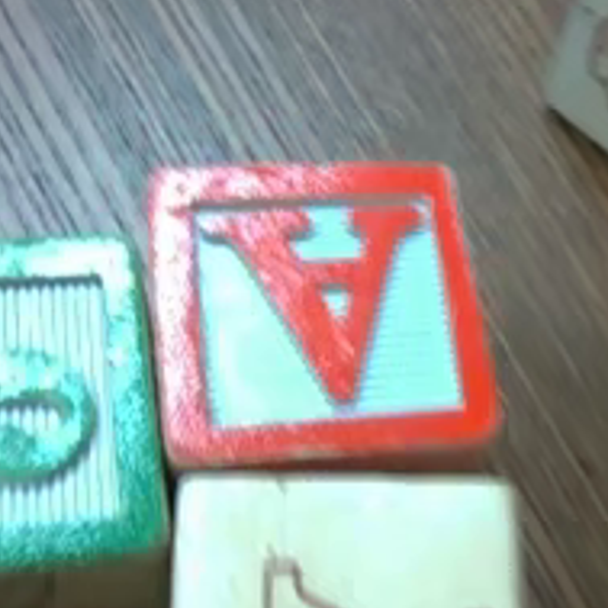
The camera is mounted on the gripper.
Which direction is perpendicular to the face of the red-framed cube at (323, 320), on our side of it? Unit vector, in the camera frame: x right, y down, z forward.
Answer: [0.06, -0.47, -0.88]
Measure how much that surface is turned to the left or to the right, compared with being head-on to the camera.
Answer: 5° to the right
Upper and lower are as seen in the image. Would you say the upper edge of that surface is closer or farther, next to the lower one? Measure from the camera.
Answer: farther
